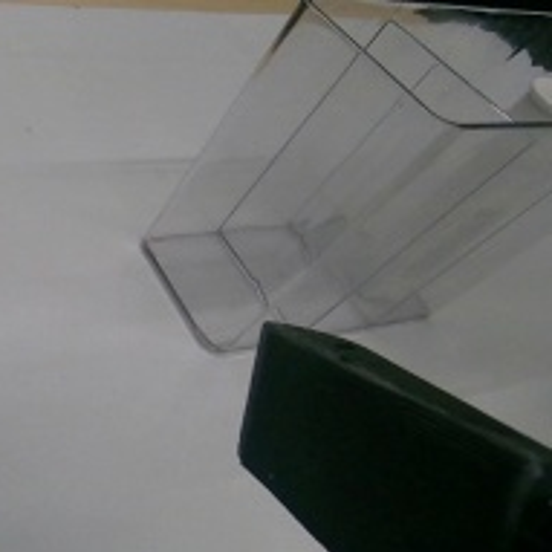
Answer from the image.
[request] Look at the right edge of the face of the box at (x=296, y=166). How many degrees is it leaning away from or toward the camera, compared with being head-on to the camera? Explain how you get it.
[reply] Normal (right, down, forward): x=-0.63, y=0.25, z=-0.74
Result: 38° toward
